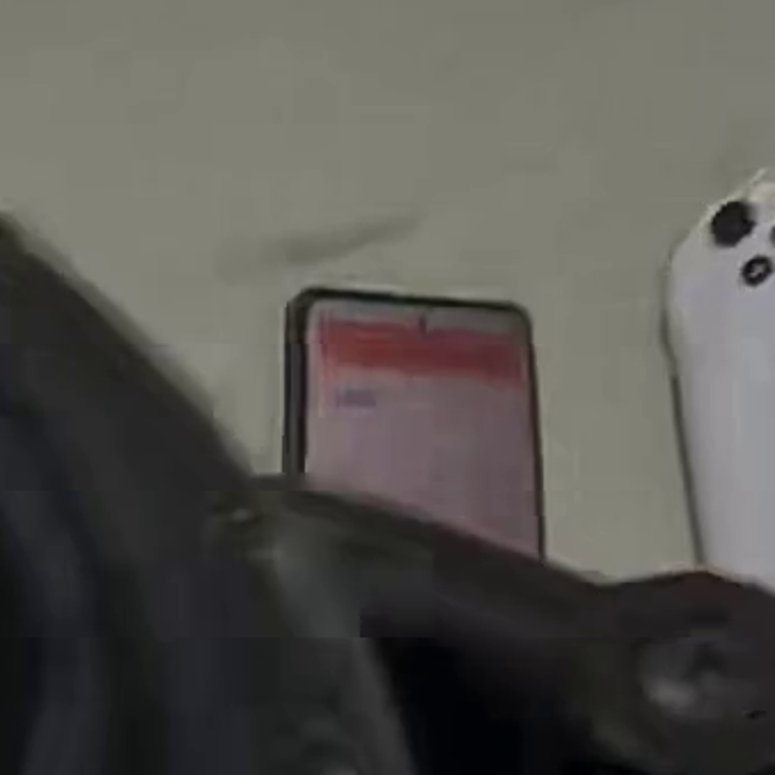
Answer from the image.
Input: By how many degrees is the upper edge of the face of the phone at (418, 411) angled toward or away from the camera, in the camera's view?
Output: 21 degrees away from the camera
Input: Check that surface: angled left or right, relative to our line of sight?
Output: right
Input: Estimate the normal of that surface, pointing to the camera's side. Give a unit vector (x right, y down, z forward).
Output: [0.46, -0.33, -0.82]
